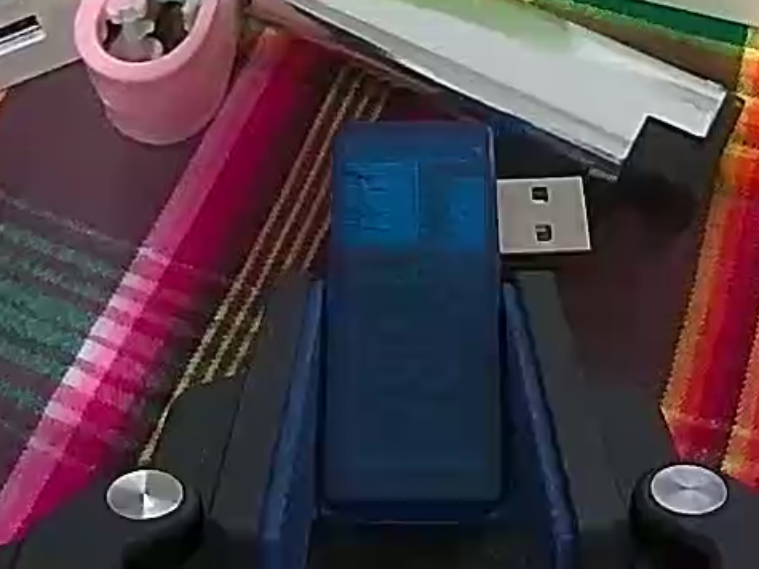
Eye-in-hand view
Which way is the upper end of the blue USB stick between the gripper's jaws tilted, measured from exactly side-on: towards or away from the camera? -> Away.
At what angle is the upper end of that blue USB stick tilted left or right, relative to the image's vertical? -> Right by 1°.
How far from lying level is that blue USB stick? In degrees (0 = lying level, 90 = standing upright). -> 2°.
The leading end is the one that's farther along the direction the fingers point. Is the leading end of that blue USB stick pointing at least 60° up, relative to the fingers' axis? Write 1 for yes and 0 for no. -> 0
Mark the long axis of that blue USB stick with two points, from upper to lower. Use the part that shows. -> (414, 122) and (410, 524)
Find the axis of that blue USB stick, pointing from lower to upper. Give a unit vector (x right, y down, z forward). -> (0.03, -0.92, 0.40)
